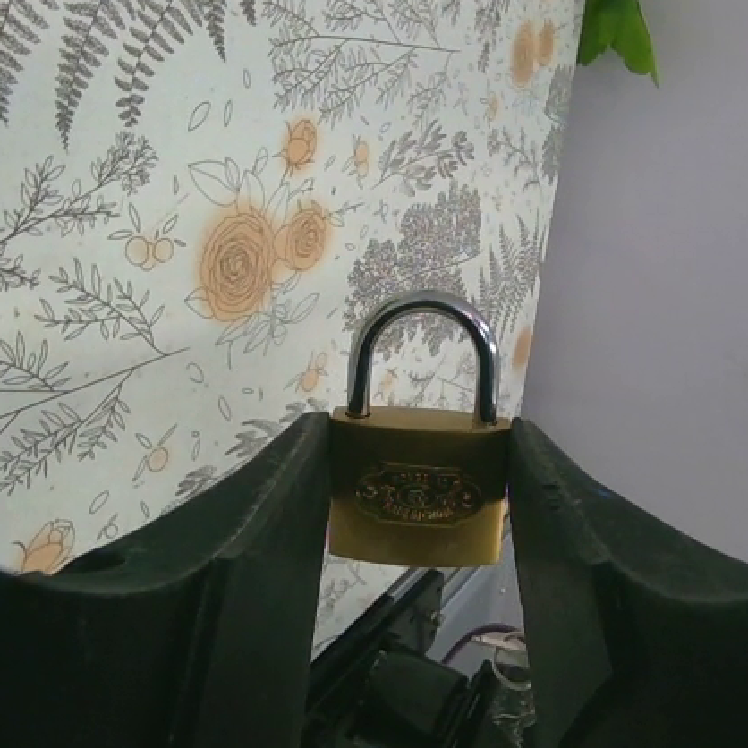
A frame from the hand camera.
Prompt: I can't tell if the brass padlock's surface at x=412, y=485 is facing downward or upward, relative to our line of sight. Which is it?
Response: down

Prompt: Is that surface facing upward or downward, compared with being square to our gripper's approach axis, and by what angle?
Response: up by 36°

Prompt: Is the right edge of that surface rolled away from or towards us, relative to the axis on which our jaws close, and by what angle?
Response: towards by 2°

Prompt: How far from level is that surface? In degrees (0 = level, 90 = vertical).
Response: 65°

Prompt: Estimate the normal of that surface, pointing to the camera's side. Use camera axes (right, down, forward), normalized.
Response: [-0.11, 0.28, -0.95]

